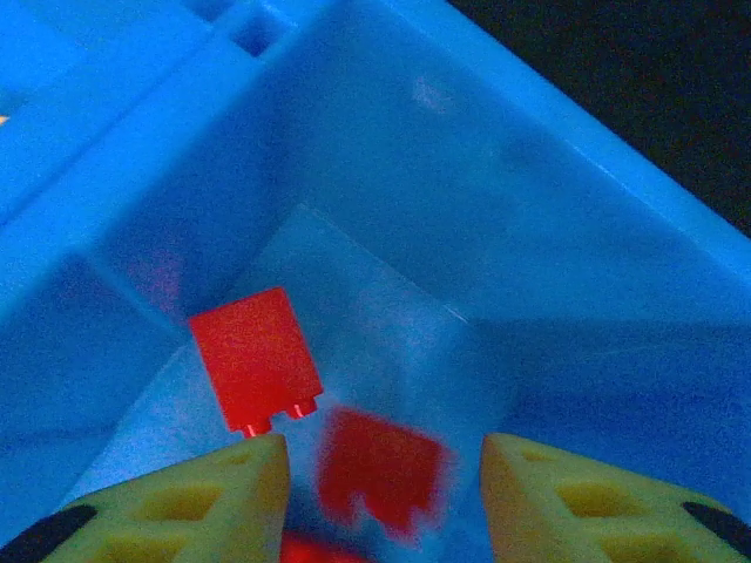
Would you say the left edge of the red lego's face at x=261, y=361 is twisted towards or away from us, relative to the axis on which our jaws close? Towards
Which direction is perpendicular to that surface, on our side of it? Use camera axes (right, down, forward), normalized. (0.26, -0.28, -0.92)
